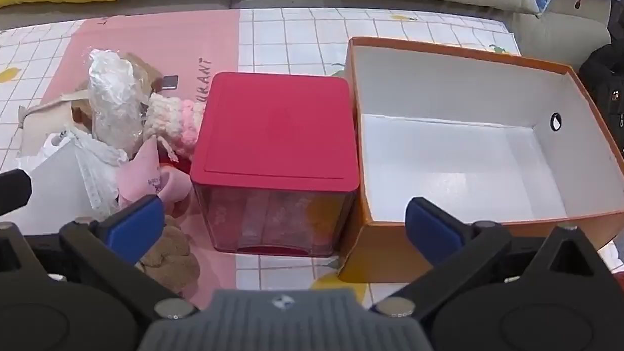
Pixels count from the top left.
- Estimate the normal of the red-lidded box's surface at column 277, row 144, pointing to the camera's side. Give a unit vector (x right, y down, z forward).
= x=0.09, y=-0.56, z=-0.83
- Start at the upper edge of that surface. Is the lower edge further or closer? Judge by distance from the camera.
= Closer
